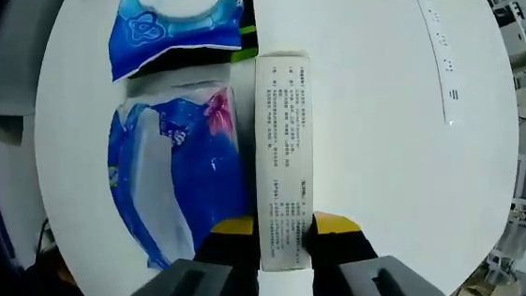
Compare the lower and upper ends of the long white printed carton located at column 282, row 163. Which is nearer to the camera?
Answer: upper
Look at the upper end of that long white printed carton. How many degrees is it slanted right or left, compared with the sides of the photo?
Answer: 0 degrees
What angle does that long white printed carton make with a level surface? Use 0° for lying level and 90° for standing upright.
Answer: 0 degrees
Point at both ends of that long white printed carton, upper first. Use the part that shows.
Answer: column 282, row 53 and column 282, row 271
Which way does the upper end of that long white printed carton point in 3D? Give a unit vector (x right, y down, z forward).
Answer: [0.00, -1.00, -0.08]
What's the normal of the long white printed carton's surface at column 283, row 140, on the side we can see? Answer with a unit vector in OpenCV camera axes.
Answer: [-0.05, 0.10, -0.99]
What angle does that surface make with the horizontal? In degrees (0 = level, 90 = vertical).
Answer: 7 degrees
